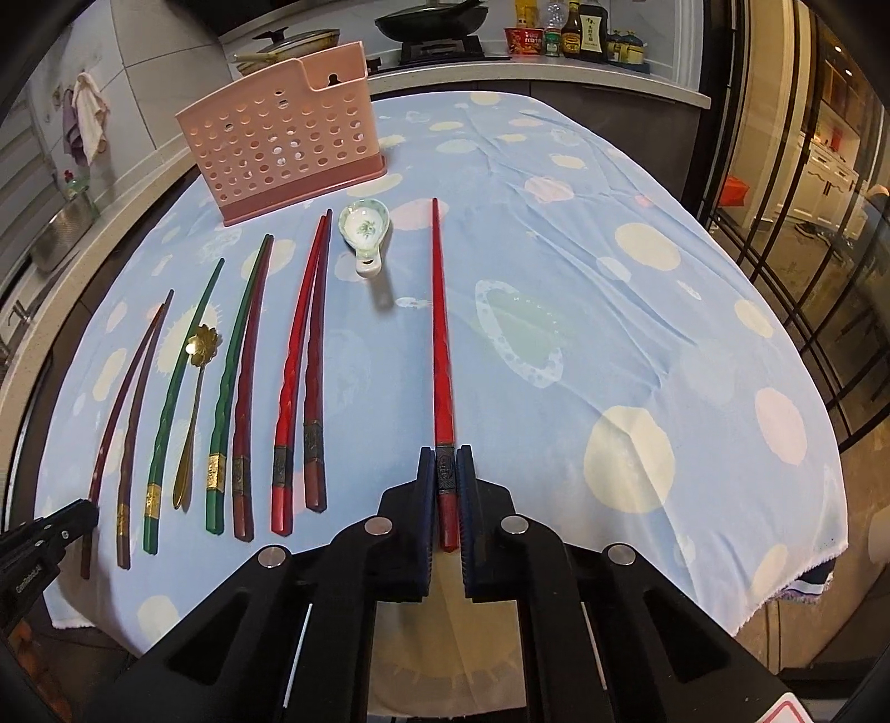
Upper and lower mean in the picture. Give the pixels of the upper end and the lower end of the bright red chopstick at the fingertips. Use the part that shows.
(x=435, y=198) and (x=450, y=552)

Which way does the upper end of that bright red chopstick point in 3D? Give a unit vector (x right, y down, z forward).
(-0.04, -0.79, 0.62)

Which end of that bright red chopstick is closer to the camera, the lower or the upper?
lower

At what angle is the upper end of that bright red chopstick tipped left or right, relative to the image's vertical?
2° left

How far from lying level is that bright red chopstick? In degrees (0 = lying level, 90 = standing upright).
3°

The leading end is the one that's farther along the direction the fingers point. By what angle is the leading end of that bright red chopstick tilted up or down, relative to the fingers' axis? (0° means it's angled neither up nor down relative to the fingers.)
39° up

